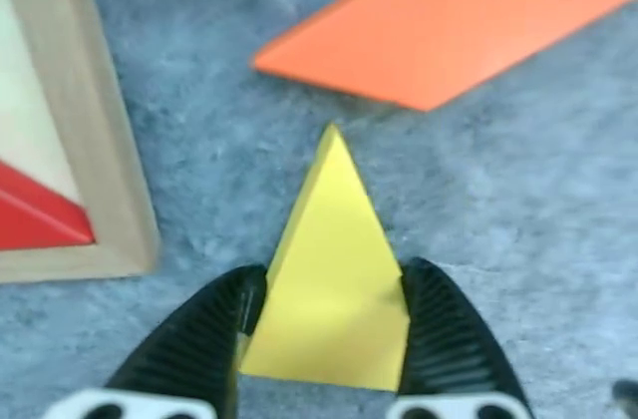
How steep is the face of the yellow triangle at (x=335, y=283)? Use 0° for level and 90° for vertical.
4 degrees.
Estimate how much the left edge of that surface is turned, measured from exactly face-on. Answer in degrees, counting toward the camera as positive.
8
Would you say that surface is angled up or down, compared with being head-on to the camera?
Down.
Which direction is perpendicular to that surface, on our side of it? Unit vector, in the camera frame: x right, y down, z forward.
[0.07, 0.52, -0.85]
